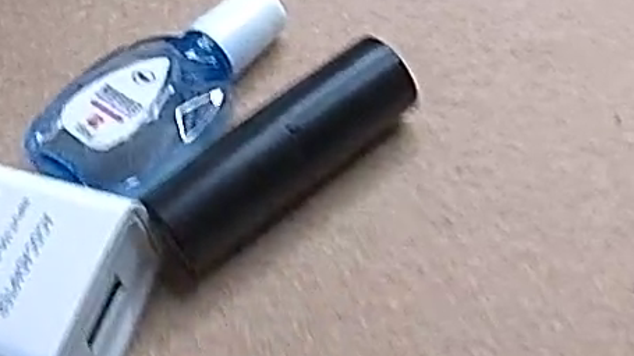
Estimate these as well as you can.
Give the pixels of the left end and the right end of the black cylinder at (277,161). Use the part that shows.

(151,263) and (406,62)

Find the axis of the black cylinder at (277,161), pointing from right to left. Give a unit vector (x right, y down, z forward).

[-0.74, 0.60, -0.29]

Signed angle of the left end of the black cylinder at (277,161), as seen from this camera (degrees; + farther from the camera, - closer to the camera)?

-16

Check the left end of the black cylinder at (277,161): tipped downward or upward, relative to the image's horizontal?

downward

